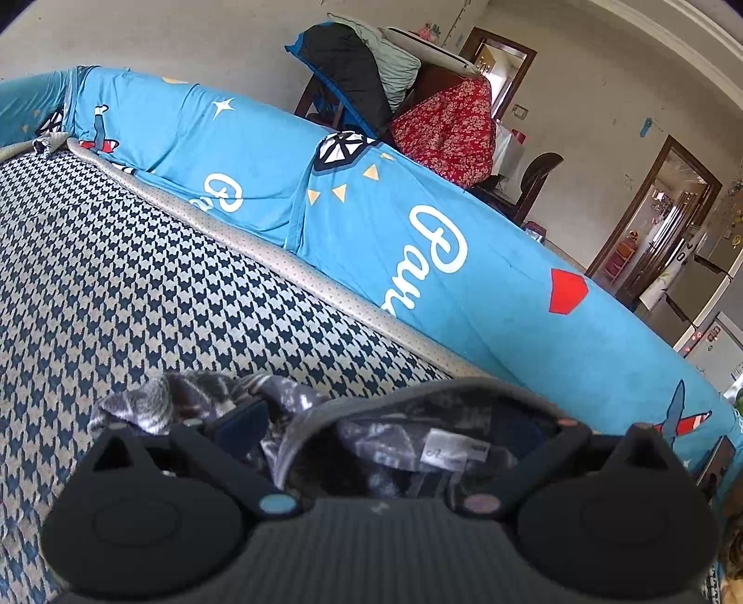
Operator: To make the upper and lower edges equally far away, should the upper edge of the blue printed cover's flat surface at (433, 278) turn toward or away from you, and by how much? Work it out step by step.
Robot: Normal (right, down, forward): [-0.18, 0.17, -0.97]
Result: turn it 6° away from me
